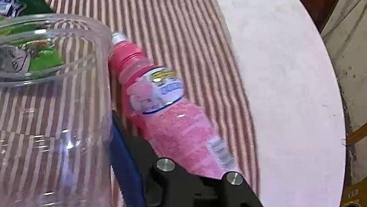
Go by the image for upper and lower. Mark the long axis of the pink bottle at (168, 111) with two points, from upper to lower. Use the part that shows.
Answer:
(108, 40) and (222, 184)
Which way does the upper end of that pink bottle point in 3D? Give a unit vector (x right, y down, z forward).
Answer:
[-0.63, -0.70, 0.33]
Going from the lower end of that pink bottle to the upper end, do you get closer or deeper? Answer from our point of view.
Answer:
Deeper.
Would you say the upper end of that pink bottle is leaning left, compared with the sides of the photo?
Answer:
Yes.
